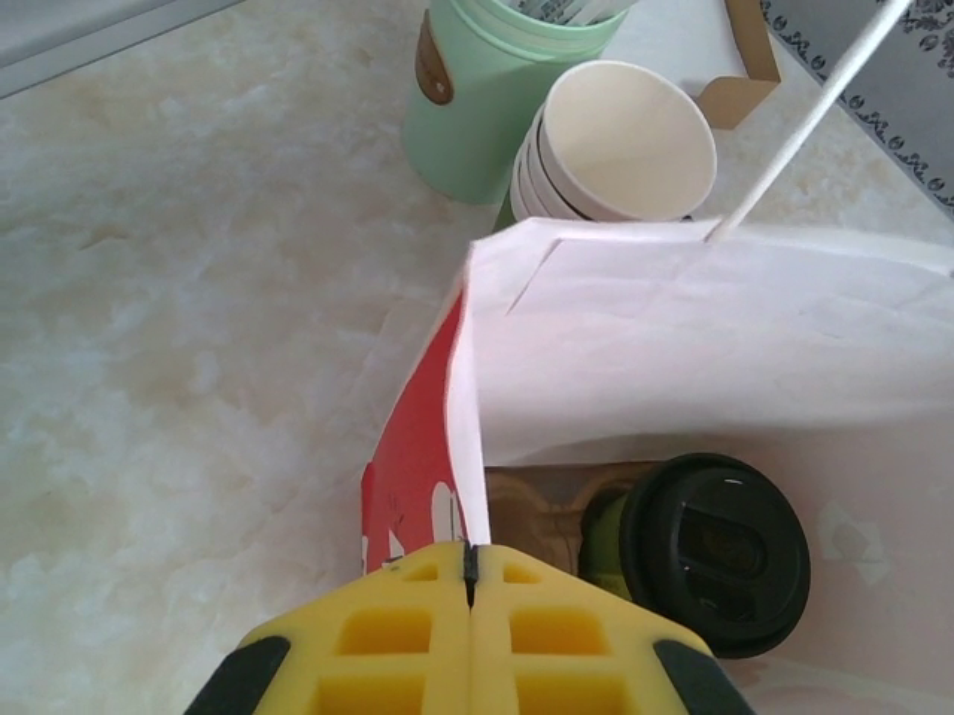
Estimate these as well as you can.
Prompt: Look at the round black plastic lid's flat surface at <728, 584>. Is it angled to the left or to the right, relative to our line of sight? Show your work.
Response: Normal (right, down, forward): x=0.14, y=-0.34, z=-0.93
Result: right

